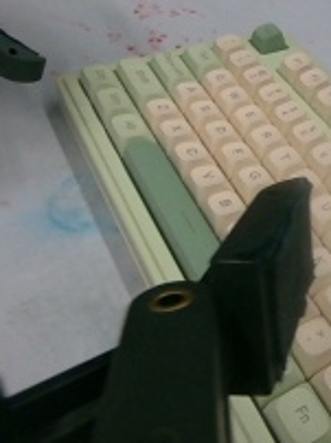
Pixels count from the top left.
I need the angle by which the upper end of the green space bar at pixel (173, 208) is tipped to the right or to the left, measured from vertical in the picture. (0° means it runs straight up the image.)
30 degrees to the left.
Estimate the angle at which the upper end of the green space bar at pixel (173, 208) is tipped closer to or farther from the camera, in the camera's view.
43 degrees farther from the camera.
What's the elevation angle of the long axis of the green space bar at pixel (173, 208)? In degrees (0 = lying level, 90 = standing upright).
1 degree.
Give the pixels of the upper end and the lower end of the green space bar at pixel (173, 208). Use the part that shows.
(134, 139) and (210, 273)
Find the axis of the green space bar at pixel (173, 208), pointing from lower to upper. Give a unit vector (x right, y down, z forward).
x=-0.34, y=-0.67, z=0.66
